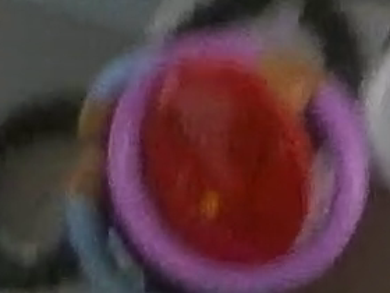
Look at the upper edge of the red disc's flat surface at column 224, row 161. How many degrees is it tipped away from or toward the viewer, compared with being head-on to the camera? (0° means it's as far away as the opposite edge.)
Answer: toward by 9 deg
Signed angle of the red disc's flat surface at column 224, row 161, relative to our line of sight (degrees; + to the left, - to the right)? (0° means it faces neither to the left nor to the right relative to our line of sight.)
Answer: 38
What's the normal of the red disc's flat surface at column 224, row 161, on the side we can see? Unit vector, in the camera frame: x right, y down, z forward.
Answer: x=-0.64, y=0.10, z=-0.76
